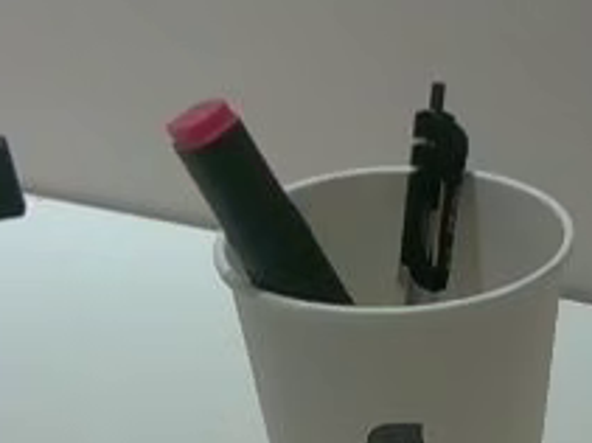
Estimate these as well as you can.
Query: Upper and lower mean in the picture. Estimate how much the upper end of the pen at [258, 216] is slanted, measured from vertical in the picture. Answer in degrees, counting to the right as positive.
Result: -35
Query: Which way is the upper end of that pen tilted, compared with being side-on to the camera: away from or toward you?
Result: Toward.
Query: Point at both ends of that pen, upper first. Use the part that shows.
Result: [185, 112] and [329, 317]
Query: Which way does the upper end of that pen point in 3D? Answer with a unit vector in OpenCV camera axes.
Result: x=-0.49, y=-0.74, z=-0.47
